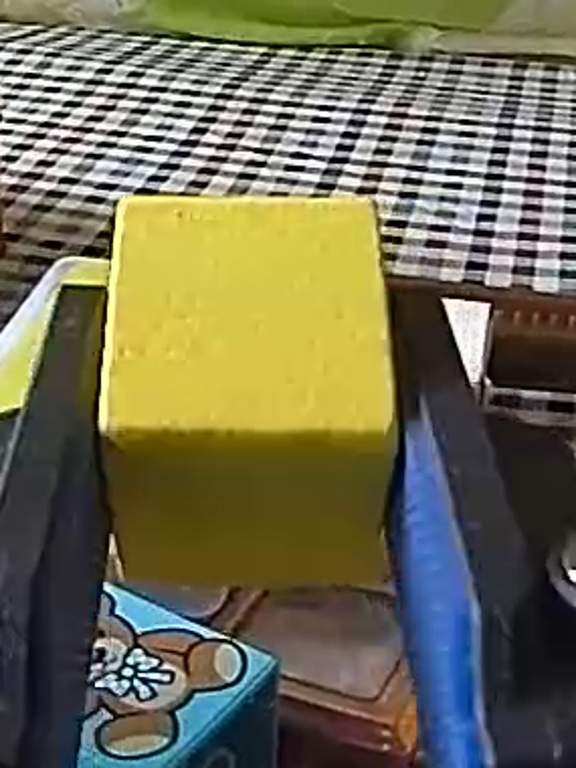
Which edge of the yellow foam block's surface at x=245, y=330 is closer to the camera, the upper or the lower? lower
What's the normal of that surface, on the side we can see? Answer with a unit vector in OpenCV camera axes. (0.01, -0.53, -0.85)
